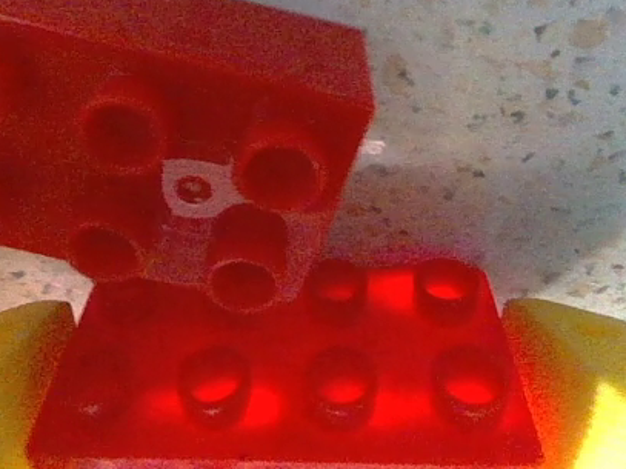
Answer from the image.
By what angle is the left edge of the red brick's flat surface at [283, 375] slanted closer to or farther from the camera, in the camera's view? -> Closer to the camera by 2 degrees.
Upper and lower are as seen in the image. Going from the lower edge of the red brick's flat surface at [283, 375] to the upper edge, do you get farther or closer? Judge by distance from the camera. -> Farther.
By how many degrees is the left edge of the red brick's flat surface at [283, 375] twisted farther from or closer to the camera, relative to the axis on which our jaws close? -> Closer to the camera by 2 degrees.
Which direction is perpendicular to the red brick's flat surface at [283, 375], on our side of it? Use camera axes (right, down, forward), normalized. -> (0.07, -0.60, -0.79)
